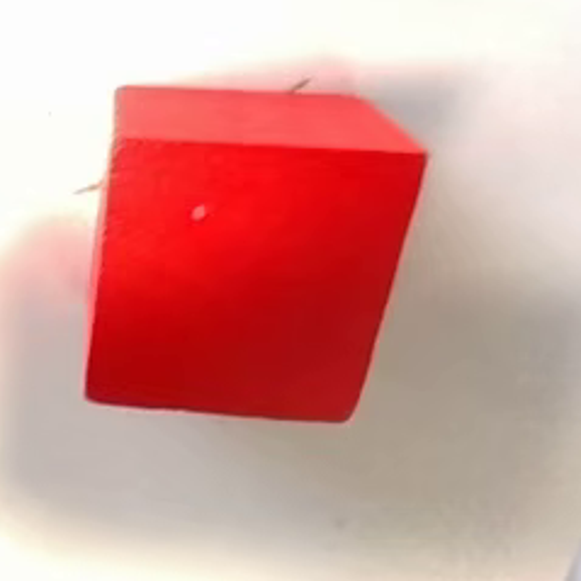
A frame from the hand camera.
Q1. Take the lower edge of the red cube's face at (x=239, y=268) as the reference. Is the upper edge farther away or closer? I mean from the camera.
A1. Closer.

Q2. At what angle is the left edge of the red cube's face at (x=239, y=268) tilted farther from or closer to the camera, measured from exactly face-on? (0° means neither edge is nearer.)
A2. 7° closer.

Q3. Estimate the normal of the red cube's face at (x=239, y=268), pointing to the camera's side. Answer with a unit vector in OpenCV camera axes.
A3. x=0.16, y=0.33, z=-0.93

